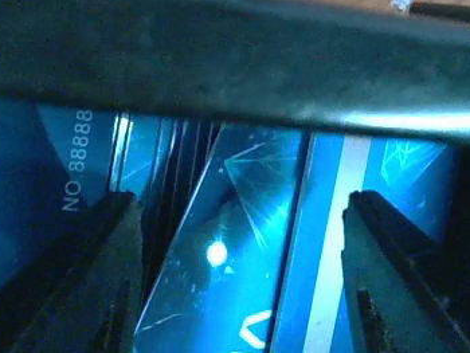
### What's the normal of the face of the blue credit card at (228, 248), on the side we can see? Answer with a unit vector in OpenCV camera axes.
x=0.29, y=0.33, z=-0.90

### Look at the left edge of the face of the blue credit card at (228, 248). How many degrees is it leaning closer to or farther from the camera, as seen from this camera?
18 deg closer

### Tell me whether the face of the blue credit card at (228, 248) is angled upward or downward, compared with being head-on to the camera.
Down

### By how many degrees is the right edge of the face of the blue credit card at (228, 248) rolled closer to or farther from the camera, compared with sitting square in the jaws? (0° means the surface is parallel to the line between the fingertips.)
18 deg farther

